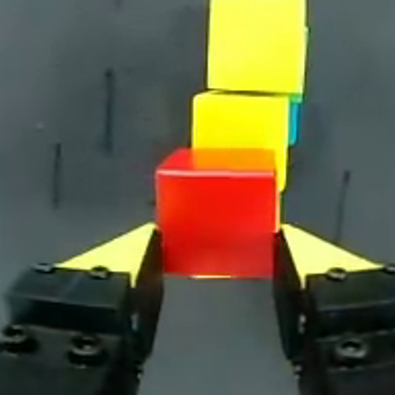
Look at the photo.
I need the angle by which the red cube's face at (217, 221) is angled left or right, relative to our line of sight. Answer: Left by 5°.
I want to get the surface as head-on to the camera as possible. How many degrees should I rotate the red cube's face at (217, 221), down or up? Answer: Turn it up by 22°.
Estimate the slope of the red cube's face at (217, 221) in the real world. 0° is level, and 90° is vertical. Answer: 6°.
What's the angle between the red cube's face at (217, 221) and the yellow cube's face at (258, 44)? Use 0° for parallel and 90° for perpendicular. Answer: 6°.
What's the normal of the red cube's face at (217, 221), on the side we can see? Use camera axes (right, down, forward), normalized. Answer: x=-0.12, y=0.32, z=-0.94
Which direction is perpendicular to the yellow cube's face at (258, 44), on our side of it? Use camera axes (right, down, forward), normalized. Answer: x=-0.21, y=0.28, z=-0.94
